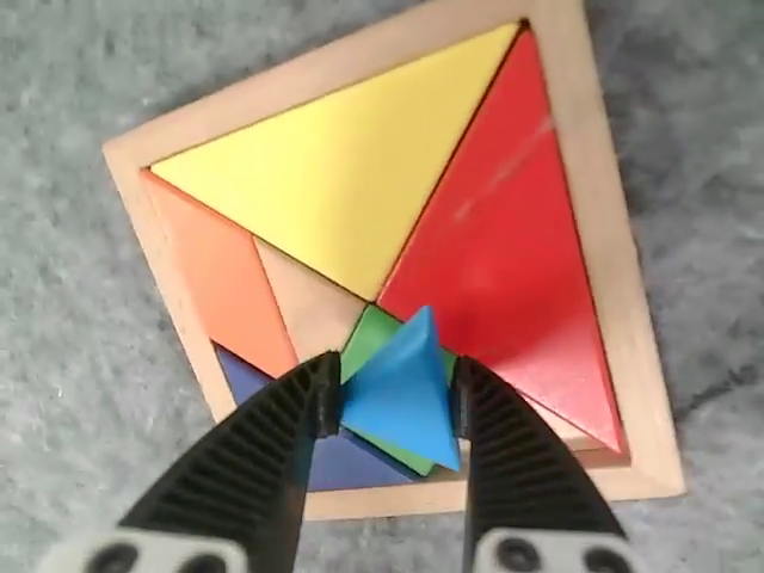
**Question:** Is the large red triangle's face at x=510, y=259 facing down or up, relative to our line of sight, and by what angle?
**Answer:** down by 18 deg

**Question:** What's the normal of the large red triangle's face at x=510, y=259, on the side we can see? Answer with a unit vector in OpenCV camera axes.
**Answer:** x=-0.33, y=0.35, z=-0.88

